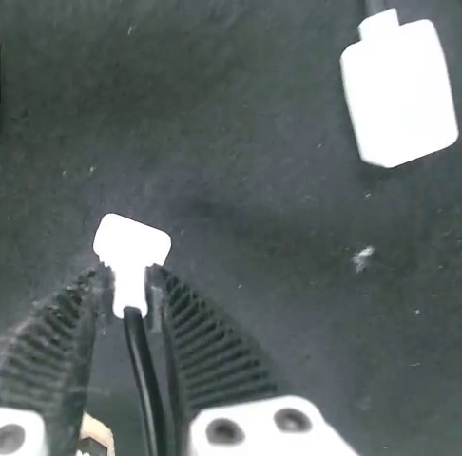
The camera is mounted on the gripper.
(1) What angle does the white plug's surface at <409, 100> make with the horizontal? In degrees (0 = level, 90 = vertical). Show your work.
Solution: Normal (right, down, forward): x=0.18, y=0.33, z=-0.93
Up: x=0.19, y=0.32, z=-0.93
Result: 1 deg
